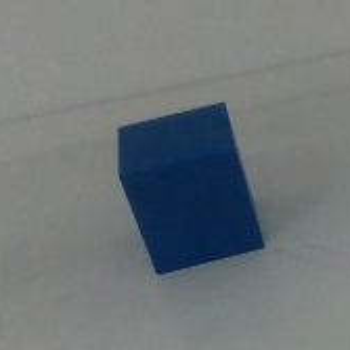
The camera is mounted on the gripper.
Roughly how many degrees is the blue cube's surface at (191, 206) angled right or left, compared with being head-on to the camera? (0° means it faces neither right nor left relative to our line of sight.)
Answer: right by 4°
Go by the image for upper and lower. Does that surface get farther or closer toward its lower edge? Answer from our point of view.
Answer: farther
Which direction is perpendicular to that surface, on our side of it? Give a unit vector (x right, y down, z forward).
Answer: x=0.05, y=0.43, z=-0.90
